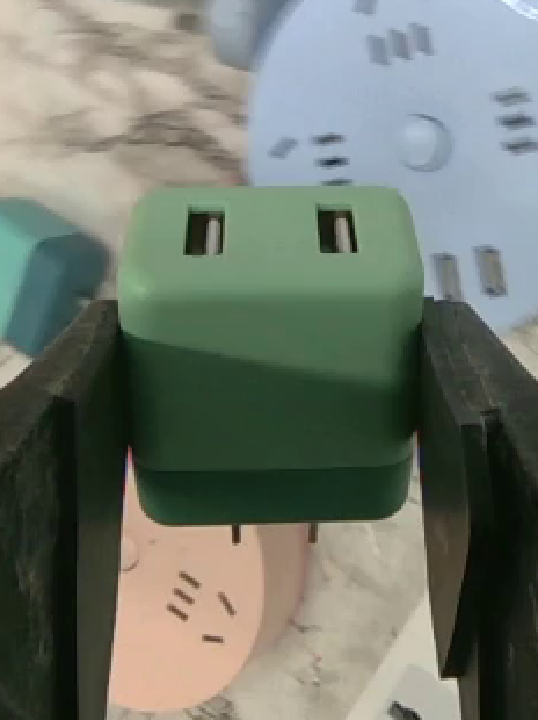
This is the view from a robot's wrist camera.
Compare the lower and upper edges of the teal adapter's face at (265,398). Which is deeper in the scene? lower
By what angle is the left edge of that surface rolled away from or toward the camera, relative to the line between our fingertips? toward by 1°
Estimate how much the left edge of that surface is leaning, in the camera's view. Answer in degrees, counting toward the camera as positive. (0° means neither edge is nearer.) -2
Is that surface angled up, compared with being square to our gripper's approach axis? yes
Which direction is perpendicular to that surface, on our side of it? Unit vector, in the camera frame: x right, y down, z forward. (-0.02, 0.61, -0.79)
